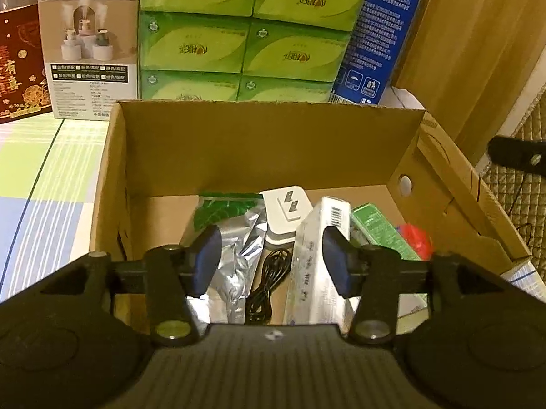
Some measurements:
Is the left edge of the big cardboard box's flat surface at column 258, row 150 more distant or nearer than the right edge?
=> nearer
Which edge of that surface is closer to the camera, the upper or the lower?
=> upper
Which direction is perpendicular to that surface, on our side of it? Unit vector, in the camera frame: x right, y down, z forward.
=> [0.23, 0.78, -0.59]
